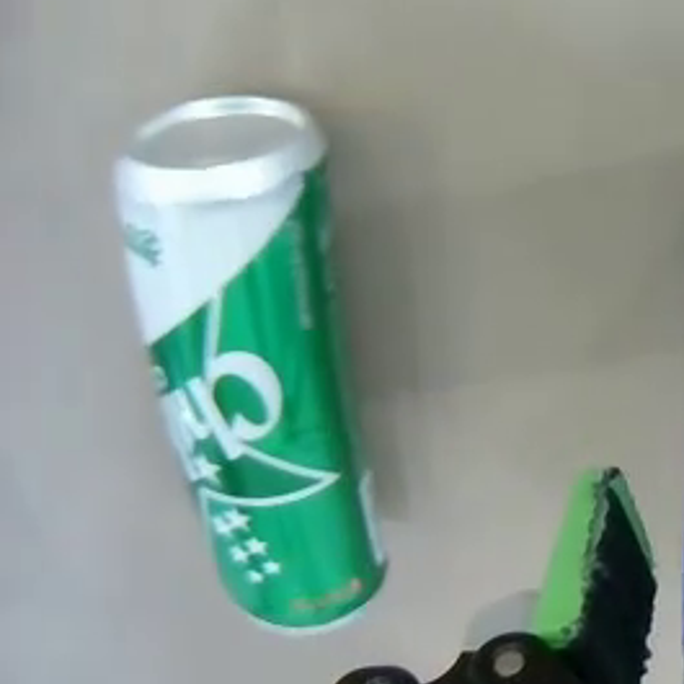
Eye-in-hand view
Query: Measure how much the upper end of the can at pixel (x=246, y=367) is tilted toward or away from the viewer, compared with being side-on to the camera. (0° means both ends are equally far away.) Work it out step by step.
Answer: Ends: upper (x=208, y=99); lower (x=316, y=628)
Axis, lower to upper (right, down, forward): x=-0.12, y=-0.88, z=-0.46
Result: 30° toward
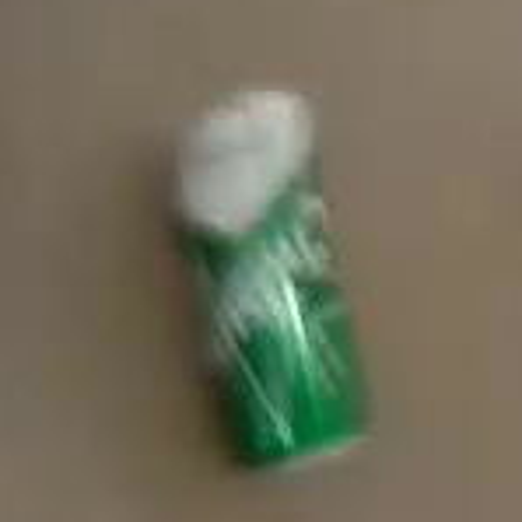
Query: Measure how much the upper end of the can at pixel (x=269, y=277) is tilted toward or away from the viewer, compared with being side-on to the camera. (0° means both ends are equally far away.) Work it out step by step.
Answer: Ends: upper (x=235, y=95); lower (x=313, y=458)
Axis, lower to upper (right, down, forward): x=-0.25, y=-0.97, z=0.02
Result: 0°
